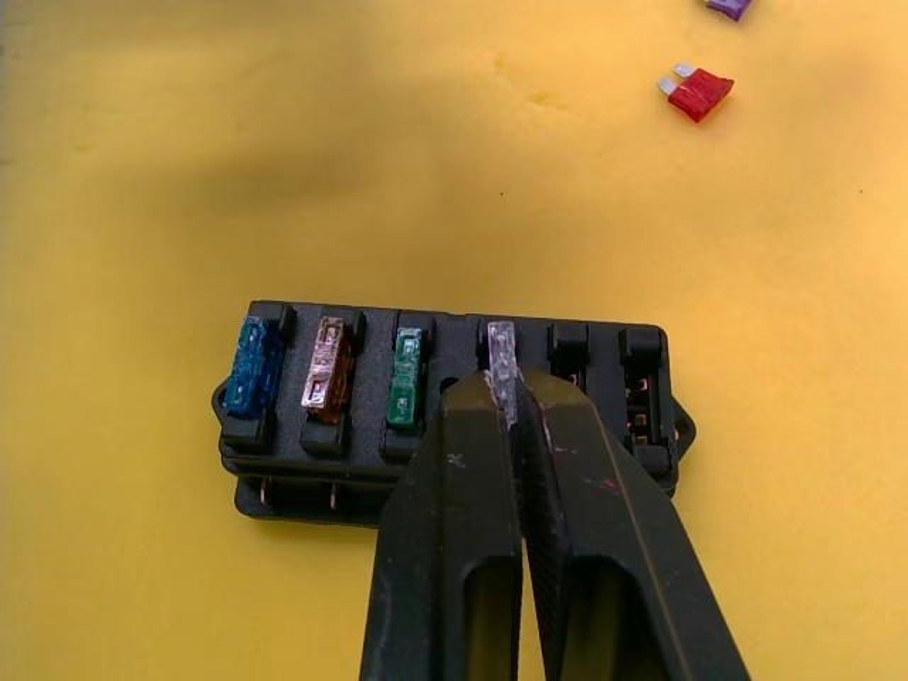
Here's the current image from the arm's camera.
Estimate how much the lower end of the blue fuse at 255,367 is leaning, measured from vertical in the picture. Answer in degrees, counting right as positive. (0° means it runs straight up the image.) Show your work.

Ends: lower 246,418; upper 264,318
Result: -10

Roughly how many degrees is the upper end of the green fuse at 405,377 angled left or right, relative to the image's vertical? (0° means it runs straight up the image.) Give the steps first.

Ends: upper 410,328; lower 400,428
Result: Right by 6°.

